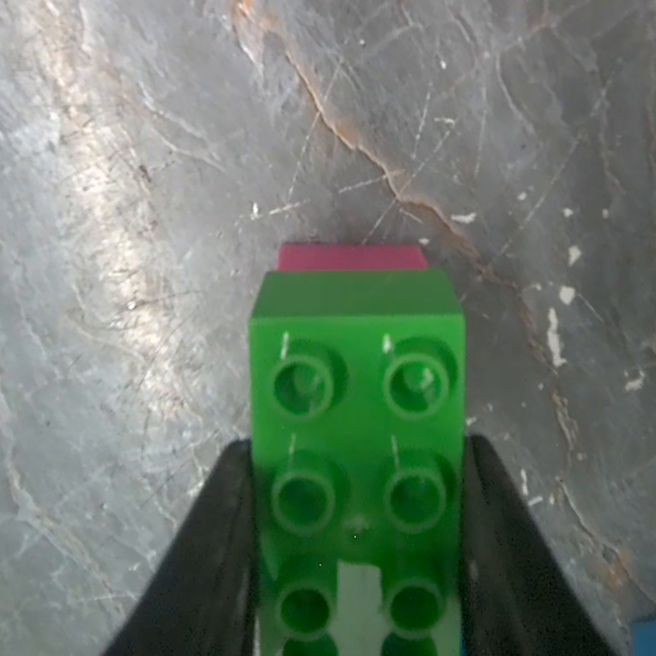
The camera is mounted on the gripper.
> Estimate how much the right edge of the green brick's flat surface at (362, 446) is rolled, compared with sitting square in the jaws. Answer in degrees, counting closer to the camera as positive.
1
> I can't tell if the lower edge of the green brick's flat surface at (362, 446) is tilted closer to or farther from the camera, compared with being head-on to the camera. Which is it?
farther
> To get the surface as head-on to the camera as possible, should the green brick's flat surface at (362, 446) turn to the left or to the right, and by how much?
0°
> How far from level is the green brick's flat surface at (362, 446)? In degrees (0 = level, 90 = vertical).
9°
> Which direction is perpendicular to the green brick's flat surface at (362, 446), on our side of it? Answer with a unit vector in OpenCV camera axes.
[-0.06, 0.32, -0.95]
